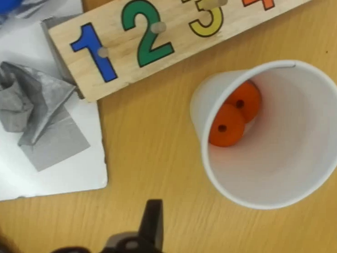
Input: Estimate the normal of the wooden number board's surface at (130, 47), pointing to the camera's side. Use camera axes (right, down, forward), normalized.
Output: [0.19, 0.22, -0.96]
